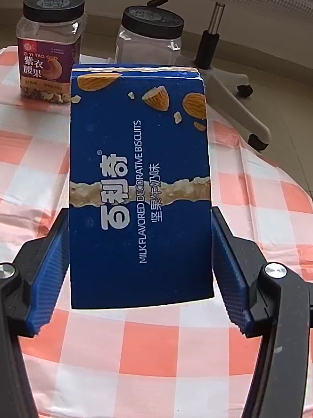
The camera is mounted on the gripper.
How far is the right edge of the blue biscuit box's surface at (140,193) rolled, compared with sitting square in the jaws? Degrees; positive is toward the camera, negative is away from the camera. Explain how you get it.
Normal (right, down, forward): (0.15, 0.02, -0.99)
Line between the fingertips: (1.00, 0.00, 0.07)
Result: -5

